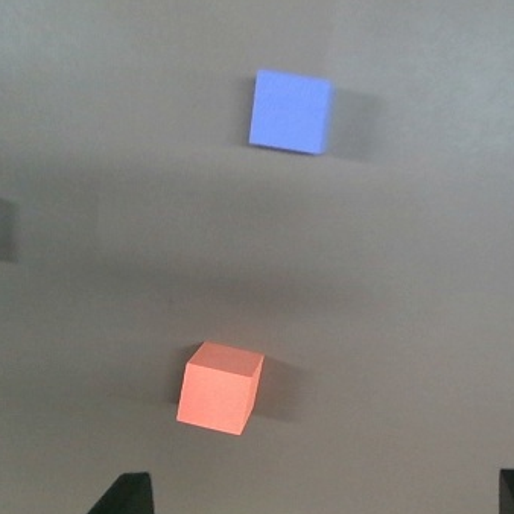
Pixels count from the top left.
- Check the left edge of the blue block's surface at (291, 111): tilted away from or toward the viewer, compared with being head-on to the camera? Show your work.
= Normal (right, down, forward): x=-0.19, y=0.20, z=-0.96
Result: Away from the viewer
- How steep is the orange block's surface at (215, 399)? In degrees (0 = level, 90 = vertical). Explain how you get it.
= Normal (right, down, forward): x=-0.21, y=0.20, z=-0.96
Up: x=-0.20, y=0.22, z=-0.95
Result: 1°
